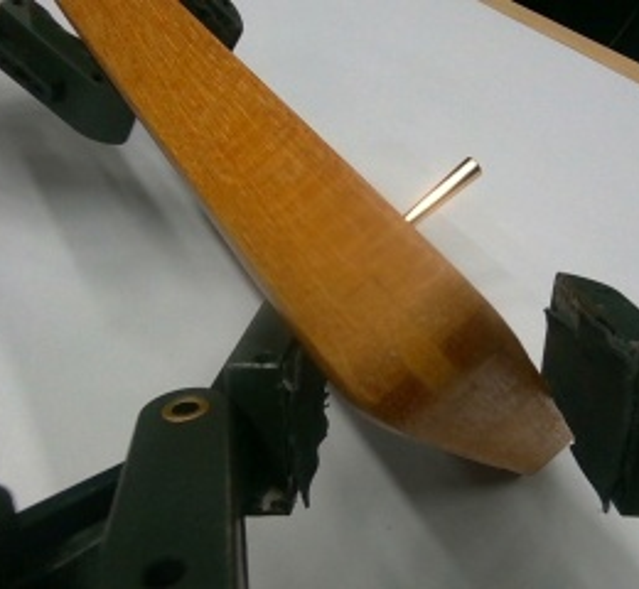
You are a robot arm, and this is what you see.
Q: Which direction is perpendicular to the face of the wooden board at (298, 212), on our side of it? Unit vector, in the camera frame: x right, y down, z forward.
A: x=-0.27, y=-0.40, z=-0.88
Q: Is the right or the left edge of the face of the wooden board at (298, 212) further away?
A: left
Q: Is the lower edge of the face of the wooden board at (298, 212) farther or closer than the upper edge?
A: closer
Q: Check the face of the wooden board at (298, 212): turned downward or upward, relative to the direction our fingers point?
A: up
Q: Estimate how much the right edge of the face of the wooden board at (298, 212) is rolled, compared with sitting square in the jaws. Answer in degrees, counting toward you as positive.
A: 9
